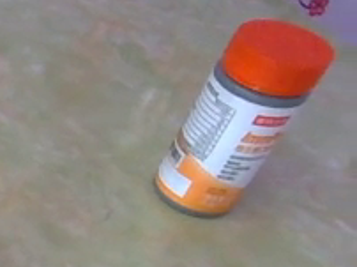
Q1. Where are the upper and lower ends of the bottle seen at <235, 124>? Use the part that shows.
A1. <292, 24> and <184, 212>

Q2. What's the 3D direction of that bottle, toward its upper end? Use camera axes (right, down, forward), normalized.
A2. (0.34, -0.82, -0.45)

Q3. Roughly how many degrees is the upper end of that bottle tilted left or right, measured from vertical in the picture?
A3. 30° right.

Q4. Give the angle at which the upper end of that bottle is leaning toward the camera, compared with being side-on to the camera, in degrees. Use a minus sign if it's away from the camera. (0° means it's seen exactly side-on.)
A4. 25

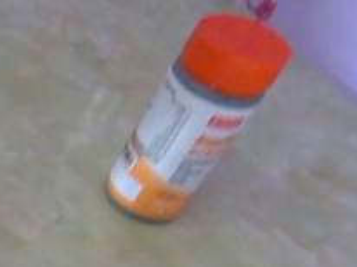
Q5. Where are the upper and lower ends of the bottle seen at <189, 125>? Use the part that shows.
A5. <258, 20> and <131, 214>

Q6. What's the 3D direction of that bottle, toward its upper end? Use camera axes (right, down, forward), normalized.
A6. (0.45, -0.79, -0.41)

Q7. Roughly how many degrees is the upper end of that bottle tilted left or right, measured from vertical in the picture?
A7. 33° right.

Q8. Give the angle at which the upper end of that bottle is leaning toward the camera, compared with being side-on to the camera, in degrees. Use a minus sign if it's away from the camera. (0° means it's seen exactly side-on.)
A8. 24

